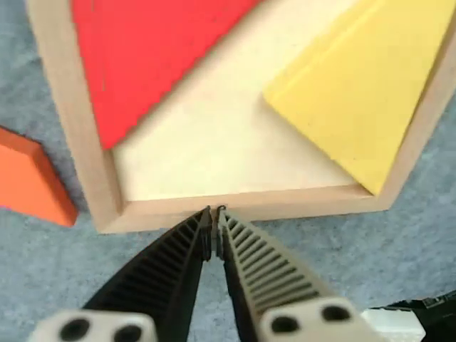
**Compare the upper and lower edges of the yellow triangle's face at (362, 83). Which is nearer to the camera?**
the upper edge

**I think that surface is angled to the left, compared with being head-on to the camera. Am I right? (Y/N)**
N

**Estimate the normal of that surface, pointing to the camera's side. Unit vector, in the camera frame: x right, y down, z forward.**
(0.15, 0.63, -0.76)

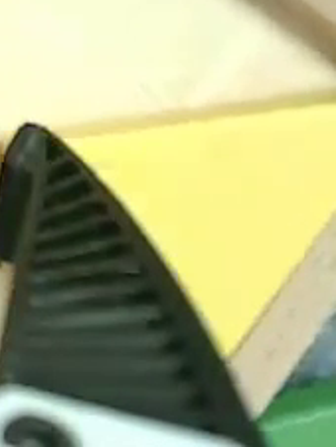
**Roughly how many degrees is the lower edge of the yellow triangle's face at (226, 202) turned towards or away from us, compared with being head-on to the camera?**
away from us by 13 degrees

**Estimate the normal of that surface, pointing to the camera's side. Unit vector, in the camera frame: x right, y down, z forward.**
(0.41, 0.23, -0.88)

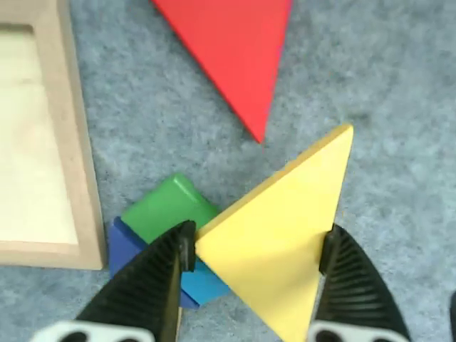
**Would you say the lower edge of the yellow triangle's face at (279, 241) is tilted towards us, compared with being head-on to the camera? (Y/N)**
N

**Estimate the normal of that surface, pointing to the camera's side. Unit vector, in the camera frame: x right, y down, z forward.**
(0.08, 0.42, -0.91)

